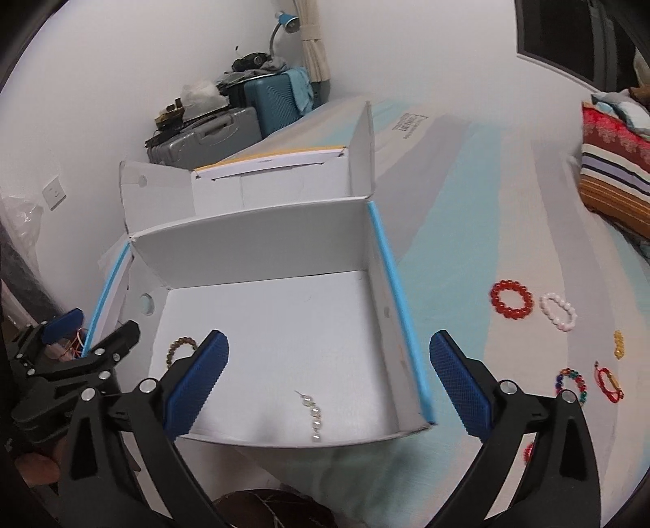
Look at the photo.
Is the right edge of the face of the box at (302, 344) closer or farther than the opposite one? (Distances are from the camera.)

Closer

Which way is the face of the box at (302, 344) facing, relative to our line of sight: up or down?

Up

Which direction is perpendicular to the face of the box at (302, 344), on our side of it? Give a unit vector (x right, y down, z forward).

[-0.10, -0.66, -0.75]

